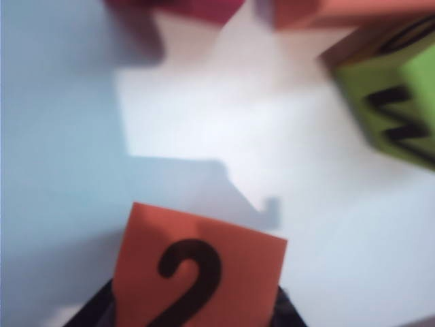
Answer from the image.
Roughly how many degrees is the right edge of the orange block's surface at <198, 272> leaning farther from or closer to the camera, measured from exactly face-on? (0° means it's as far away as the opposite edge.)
11 degrees closer
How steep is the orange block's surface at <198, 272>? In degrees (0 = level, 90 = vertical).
33 degrees
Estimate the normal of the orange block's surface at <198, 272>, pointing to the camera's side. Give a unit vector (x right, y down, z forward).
[-0.13, -0.28, -0.95]
